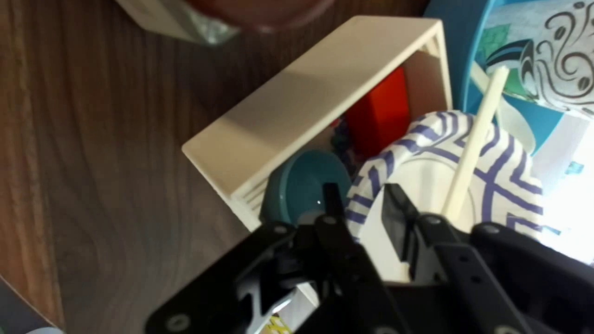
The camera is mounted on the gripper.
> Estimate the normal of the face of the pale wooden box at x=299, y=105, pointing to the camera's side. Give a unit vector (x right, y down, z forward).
x=-0.39, y=-0.68, z=-0.62
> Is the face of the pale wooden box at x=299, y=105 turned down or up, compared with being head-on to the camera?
up
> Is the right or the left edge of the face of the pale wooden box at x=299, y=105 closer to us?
the right edge
